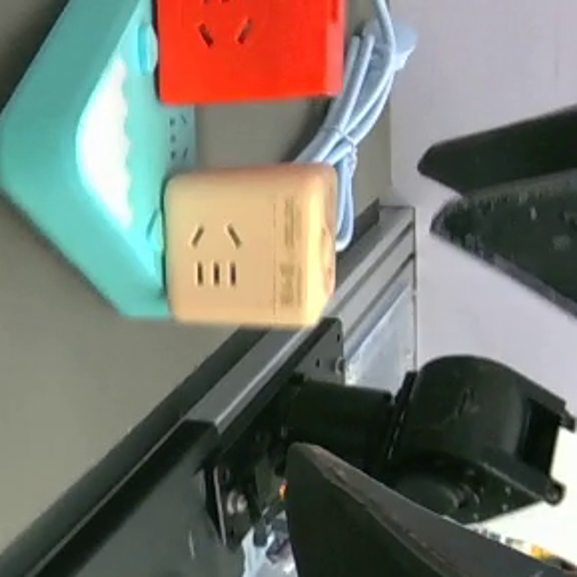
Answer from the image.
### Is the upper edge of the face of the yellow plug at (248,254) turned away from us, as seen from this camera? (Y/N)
N

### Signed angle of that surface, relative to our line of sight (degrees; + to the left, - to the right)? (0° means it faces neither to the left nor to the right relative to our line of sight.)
11

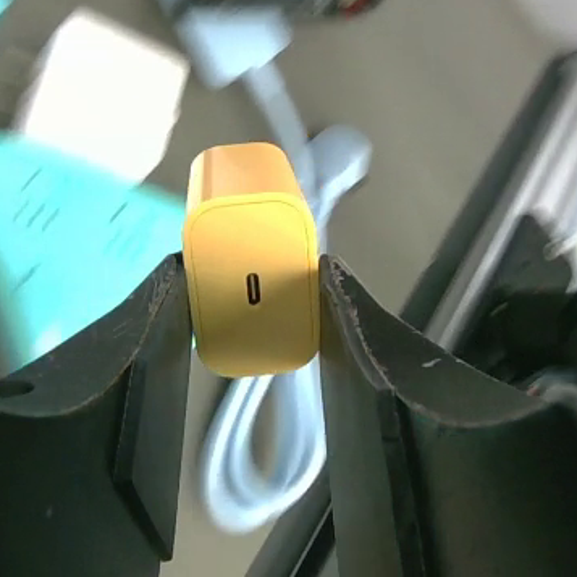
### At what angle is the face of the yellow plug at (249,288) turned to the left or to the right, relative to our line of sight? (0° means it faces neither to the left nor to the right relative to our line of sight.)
2° to the right

